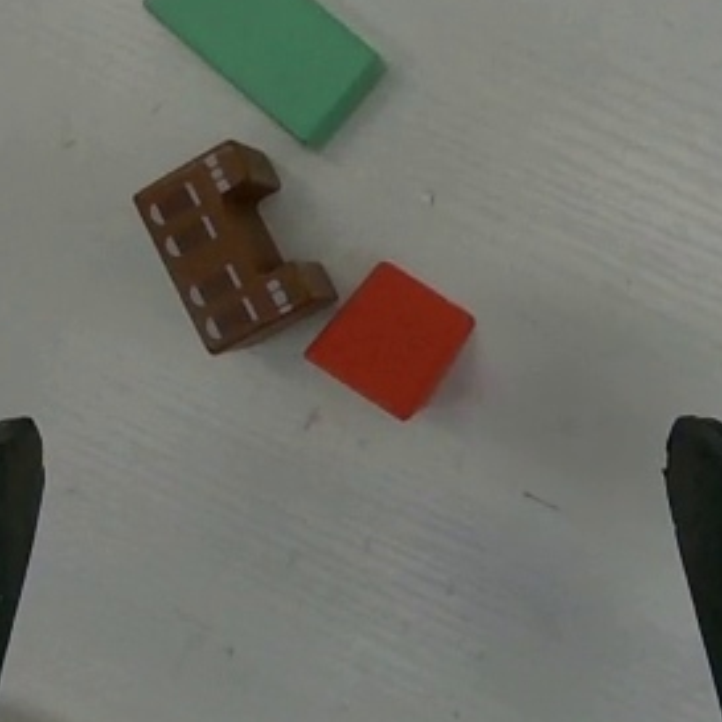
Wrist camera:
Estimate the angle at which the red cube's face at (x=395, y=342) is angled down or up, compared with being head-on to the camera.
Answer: Up by 30 degrees.
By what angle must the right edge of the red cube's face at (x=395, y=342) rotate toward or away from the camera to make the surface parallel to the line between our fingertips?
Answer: Turn it toward the camera by 14 degrees.
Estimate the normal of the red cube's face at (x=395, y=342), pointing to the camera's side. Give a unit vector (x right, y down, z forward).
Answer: (0.23, -0.47, -0.85)
